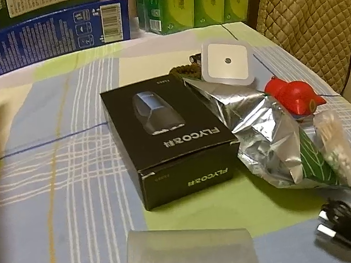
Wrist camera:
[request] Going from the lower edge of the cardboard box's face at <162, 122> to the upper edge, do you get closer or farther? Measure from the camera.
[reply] farther
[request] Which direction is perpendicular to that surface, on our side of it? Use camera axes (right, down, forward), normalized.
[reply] (-0.04, -0.79, -0.61)
